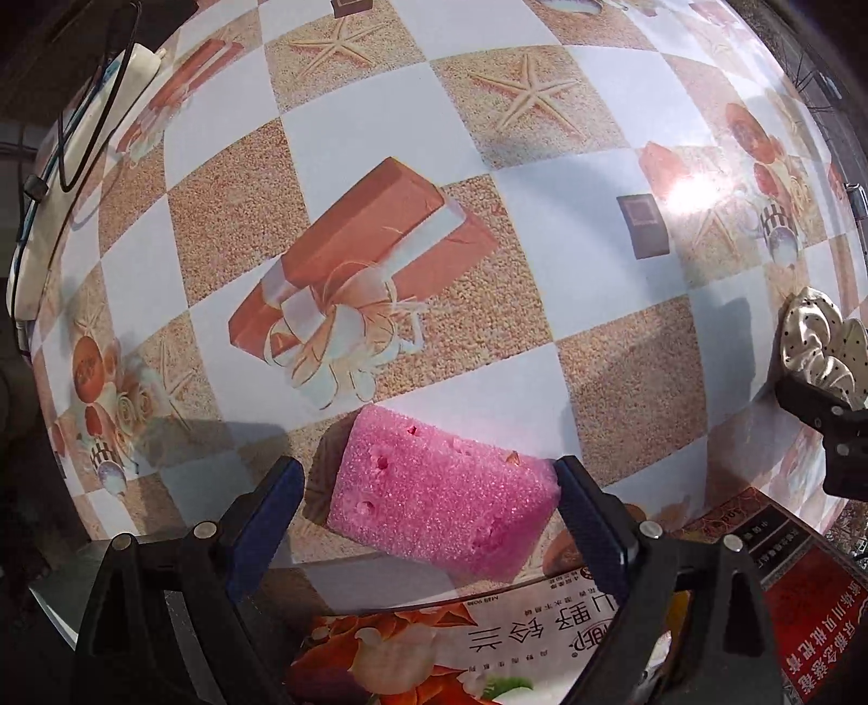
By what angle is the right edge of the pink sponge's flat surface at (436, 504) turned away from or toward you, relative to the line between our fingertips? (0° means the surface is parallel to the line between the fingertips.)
toward by 3°

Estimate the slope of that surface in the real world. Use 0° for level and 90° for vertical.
10°

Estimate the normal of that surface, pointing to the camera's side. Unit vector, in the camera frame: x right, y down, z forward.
x=-0.01, y=-0.07, z=-1.00

